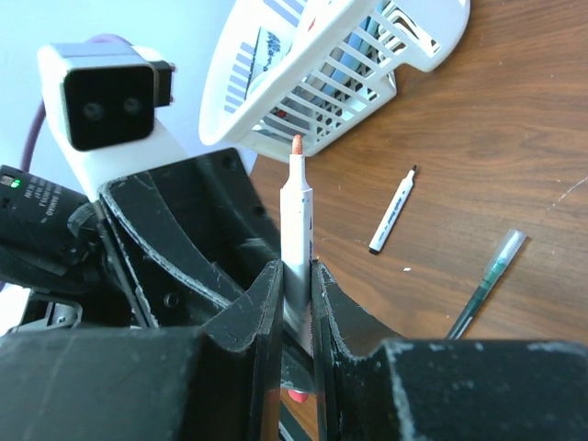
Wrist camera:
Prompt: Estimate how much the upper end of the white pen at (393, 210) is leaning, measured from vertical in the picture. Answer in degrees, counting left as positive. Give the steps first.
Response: Ends: upper (416, 165); lower (372, 253)
Result: -26

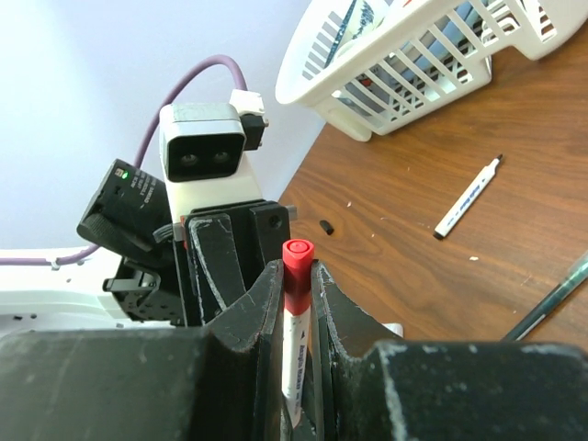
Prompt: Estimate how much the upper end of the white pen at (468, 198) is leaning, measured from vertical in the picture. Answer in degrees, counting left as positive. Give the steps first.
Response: Ends: upper (502, 155); lower (435, 237)
Result: -39

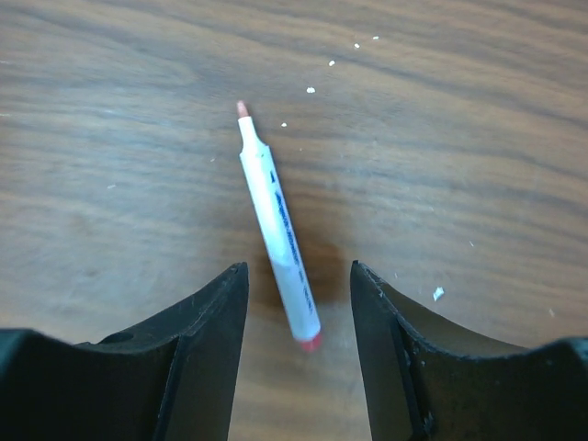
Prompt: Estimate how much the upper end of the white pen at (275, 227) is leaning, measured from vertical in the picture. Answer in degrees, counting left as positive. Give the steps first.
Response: Ends: upper (239, 101); lower (311, 351)
Result: 16

